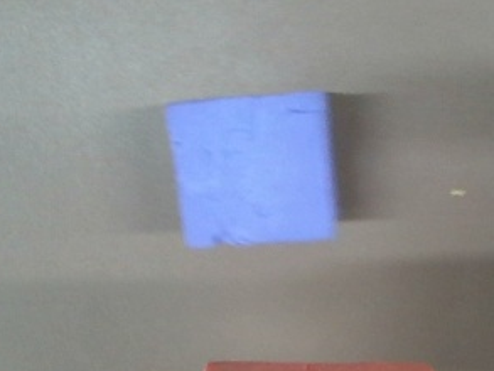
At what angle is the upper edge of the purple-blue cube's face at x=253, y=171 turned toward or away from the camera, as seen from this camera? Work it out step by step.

Normal (right, down, forward): [-0.14, 0.15, -0.98]
Result: toward by 7 degrees

